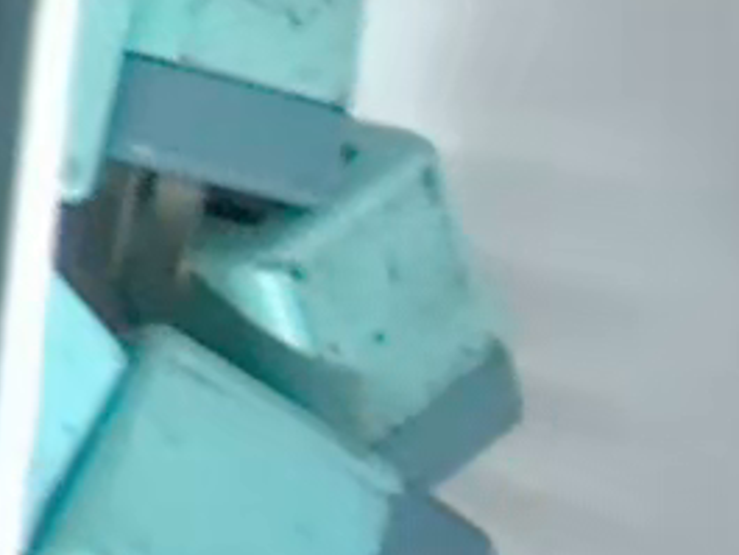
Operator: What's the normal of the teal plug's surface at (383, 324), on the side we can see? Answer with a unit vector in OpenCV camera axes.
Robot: [0.79, 0.18, -0.58]
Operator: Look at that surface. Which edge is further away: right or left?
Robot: the right edge
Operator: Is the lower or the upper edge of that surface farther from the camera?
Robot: the lower edge
